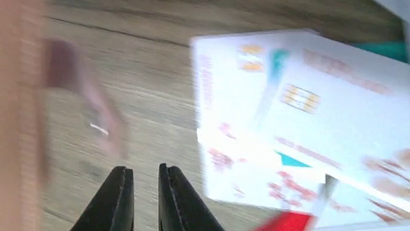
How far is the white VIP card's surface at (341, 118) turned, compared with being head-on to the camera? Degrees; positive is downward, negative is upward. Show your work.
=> Normal (right, down, forward): x=-0.32, y=0.33, z=-0.89
Result: 20
